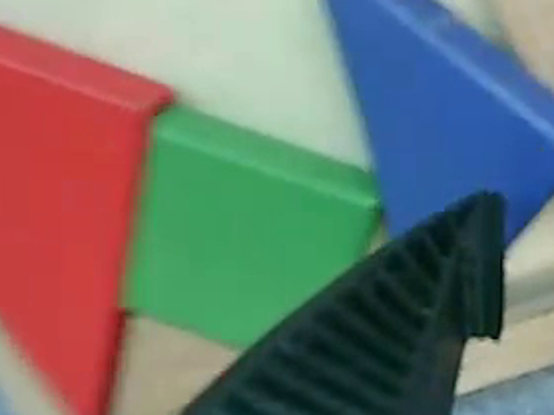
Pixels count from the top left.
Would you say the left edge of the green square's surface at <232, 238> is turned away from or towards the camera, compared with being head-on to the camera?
away
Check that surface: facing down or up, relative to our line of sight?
down
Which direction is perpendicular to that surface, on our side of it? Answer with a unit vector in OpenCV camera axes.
(-0.39, 0.49, -0.78)
